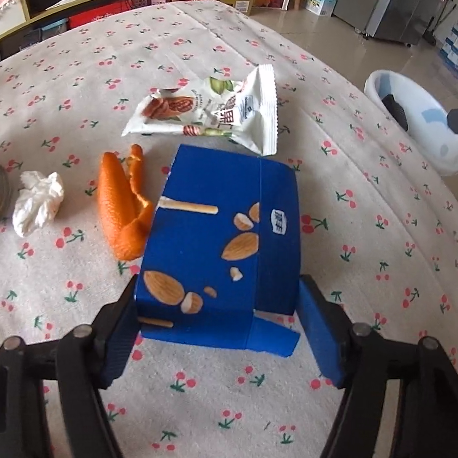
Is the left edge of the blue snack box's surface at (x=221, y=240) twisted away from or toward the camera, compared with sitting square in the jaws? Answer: Toward the camera.
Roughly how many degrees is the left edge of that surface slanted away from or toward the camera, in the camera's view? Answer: Toward the camera by 10°.
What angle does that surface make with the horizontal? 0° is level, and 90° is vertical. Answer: 6°.
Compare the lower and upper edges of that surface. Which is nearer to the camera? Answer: The lower edge.
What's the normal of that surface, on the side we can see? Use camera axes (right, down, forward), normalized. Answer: x=0.18, y=-0.45, z=-0.87
